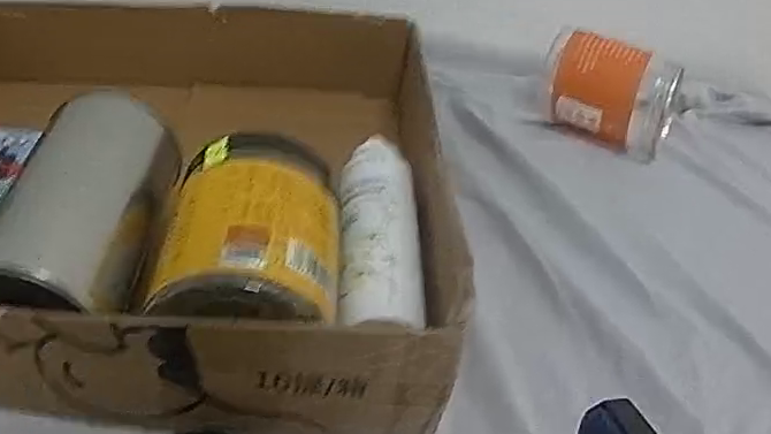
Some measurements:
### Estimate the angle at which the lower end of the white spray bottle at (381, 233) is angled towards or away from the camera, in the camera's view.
56 degrees towards the camera

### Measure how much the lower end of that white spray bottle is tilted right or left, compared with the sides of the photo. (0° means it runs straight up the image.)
3 degrees right

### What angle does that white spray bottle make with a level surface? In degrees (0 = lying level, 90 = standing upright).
1 degree

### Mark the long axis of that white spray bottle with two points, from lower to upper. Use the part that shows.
(386, 331) and (375, 136)

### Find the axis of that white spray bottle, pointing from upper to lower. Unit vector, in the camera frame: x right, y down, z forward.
[0.04, 0.56, -0.83]

